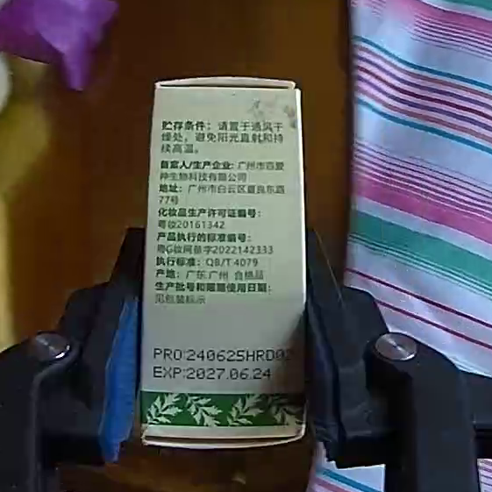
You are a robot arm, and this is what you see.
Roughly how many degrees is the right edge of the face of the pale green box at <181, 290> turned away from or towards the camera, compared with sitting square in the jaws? towards the camera by 2 degrees
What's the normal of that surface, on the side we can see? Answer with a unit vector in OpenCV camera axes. x=0.01, y=-0.12, z=-0.99
